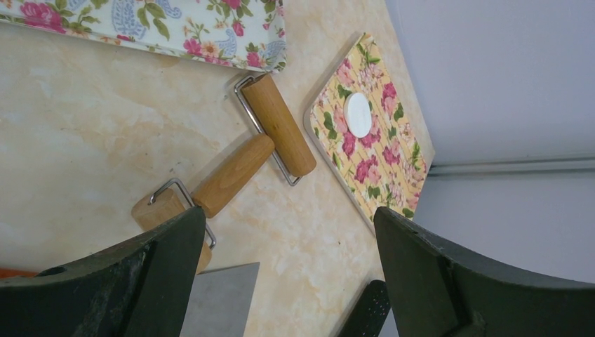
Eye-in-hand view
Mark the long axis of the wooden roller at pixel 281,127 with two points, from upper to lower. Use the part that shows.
254,79 and 306,173
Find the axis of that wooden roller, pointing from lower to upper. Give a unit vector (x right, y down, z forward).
(-0.45, -0.80, -0.39)
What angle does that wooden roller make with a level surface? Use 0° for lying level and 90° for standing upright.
1°
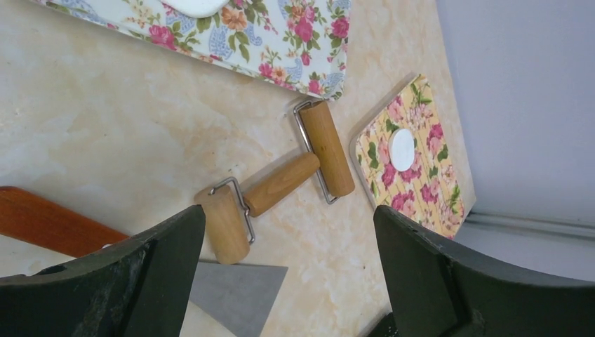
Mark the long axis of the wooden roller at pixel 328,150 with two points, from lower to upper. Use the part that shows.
344,195 and 312,104
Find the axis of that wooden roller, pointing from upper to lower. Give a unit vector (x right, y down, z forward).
(0.35, 0.90, 0.28)
